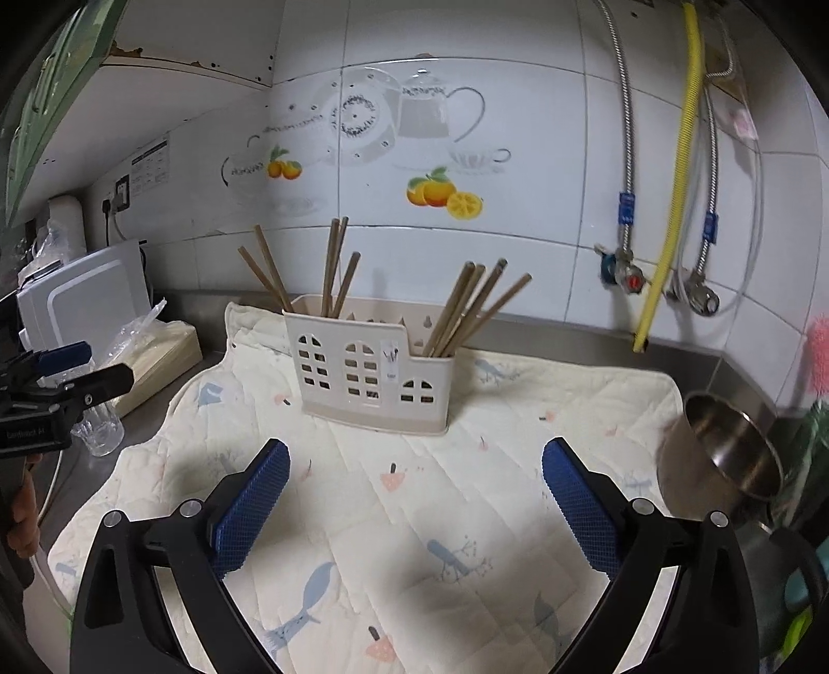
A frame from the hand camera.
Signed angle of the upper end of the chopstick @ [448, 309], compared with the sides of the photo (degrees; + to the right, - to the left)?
26
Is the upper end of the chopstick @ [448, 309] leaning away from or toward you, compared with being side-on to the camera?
Toward.
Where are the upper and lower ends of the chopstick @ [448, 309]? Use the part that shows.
[471, 261] and [425, 356]
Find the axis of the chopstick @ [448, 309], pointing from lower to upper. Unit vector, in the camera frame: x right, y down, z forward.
x=0.21, y=-0.54, z=-0.81
